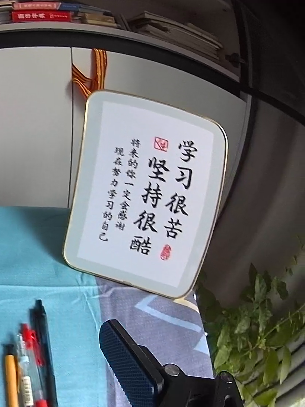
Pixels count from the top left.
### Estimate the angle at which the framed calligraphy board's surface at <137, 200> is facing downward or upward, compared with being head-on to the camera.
4° downward.

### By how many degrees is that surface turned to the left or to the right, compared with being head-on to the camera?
6° to the right.

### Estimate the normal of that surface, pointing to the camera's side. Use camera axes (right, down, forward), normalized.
(0.16, 0.09, -0.98)

